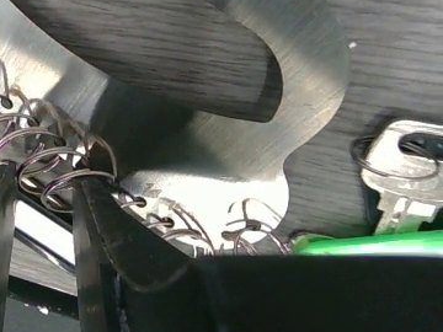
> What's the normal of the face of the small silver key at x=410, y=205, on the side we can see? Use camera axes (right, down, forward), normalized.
x=-0.02, y=0.57, z=-0.82
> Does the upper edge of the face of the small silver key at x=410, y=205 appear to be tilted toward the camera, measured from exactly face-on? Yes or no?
yes
